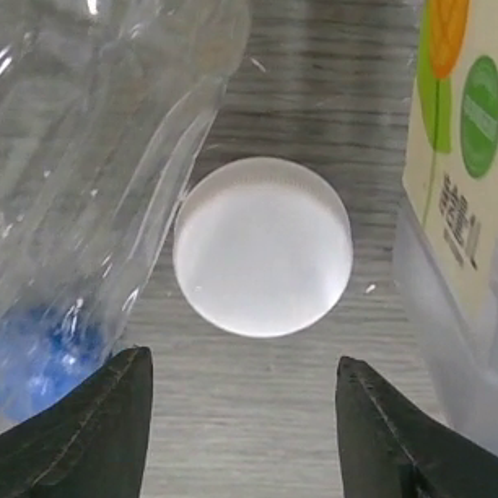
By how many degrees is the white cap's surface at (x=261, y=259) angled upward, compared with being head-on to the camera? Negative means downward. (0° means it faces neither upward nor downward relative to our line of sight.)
-25
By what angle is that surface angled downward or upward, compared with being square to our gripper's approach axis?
22 degrees upward.
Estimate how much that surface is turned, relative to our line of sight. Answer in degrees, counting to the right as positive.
1
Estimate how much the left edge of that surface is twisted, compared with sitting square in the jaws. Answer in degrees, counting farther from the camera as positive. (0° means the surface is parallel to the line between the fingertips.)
0
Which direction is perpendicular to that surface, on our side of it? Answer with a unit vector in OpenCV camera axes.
[0.00, 0.41, -0.91]
